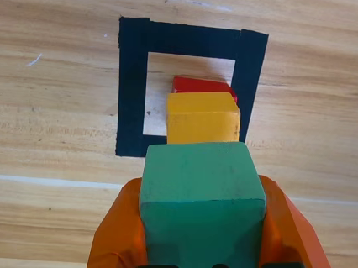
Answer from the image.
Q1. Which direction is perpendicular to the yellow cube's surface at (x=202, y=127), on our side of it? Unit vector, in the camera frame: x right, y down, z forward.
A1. x=0.00, y=0.31, z=-0.95

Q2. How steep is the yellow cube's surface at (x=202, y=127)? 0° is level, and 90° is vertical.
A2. 4 degrees.

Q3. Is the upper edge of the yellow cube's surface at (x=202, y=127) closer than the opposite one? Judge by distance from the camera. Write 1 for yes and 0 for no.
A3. 1

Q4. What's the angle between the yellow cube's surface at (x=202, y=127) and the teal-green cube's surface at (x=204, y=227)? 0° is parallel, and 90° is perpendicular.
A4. 5 degrees.

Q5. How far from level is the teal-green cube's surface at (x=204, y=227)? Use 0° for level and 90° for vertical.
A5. 3 degrees.

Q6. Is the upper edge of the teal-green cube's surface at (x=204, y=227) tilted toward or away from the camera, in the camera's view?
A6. Toward the camera.

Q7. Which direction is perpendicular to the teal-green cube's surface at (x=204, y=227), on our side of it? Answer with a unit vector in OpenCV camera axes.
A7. x=-0.01, y=0.40, z=-0.92

